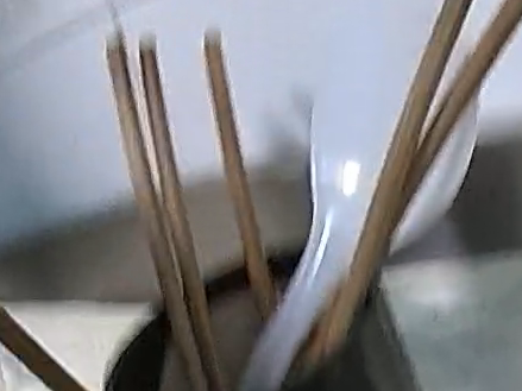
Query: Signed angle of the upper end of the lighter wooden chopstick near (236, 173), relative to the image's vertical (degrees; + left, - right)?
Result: 12
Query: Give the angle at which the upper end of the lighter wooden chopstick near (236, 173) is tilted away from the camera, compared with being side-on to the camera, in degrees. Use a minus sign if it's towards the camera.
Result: 26
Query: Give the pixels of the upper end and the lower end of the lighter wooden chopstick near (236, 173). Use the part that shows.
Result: (209, 30) and (269, 316)
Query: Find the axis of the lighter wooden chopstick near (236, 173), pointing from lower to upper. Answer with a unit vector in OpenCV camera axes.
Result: (-0.22, -0.89, 0.39)
